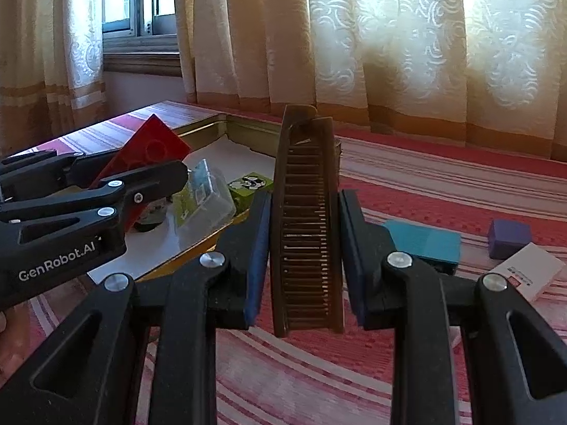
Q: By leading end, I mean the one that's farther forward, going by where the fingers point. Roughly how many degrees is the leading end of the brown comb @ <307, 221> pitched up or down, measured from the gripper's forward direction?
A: up by 34°
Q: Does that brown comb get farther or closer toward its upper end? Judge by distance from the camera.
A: farther
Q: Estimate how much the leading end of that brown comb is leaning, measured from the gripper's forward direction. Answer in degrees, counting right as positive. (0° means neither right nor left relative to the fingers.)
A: -1
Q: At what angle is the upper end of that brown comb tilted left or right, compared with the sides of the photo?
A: left by 2°
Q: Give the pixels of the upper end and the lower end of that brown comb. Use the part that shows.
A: <304, 104> and <310, 337>
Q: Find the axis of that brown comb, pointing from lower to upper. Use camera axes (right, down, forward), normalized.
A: x=0.02, y=-0.91, z=0.41
